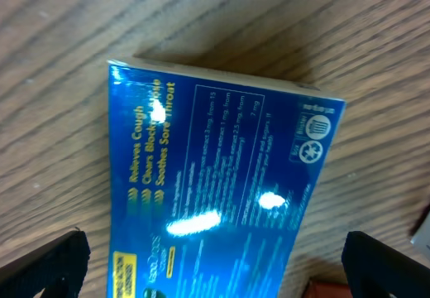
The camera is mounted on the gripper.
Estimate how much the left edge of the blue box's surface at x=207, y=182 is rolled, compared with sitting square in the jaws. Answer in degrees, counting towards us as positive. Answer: 2
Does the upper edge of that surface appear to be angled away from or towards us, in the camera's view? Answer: towards
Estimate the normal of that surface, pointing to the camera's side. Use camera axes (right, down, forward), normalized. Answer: (0.04, 0.37, -0.93)
